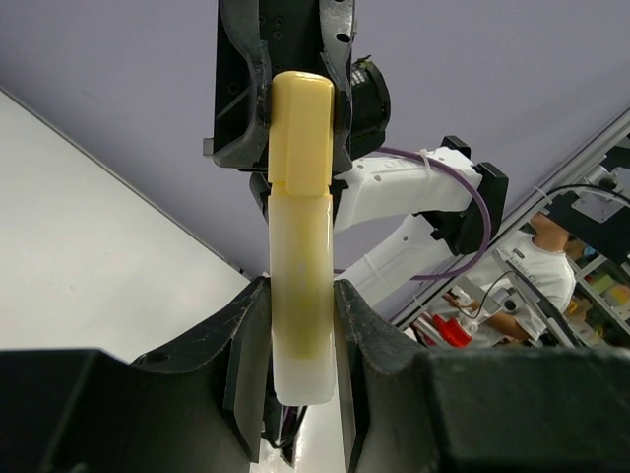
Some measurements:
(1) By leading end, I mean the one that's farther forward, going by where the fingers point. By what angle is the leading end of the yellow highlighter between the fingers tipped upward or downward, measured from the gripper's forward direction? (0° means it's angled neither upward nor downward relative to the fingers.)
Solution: 45° upward
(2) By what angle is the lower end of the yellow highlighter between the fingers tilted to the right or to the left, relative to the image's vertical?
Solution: 1° to the left
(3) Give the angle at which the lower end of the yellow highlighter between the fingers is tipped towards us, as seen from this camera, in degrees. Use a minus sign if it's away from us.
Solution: -6
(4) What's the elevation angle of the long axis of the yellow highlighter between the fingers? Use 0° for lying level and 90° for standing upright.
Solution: 46°
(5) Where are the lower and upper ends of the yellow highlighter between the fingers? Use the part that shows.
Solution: (300, 405) and (304, 72)
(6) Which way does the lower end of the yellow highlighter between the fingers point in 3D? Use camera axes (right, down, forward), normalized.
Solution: x=-0.01, y=1.00, z=0.08
